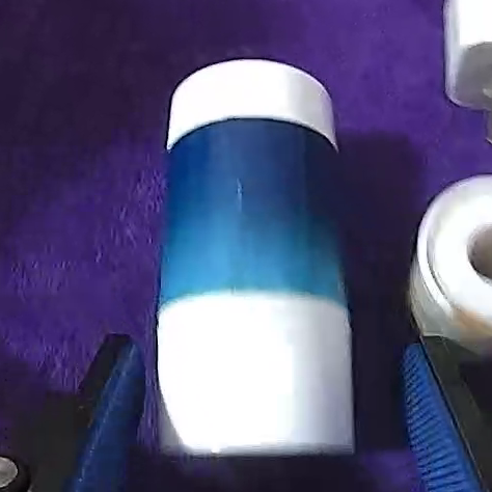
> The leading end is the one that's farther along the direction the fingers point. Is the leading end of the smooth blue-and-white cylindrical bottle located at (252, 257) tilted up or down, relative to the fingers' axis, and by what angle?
up by 48 degrees
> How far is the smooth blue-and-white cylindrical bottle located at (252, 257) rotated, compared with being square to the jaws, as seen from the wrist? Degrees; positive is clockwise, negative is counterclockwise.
-1
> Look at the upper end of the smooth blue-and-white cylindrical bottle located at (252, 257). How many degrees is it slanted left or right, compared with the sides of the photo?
0 degrees
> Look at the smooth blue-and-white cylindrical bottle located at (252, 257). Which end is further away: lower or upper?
upper
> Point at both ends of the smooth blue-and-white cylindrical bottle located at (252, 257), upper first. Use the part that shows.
(254, 59) and (251, 455)
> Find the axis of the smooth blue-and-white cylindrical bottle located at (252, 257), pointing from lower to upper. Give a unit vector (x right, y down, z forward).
x=0.01, y=-0.93, z=0.37
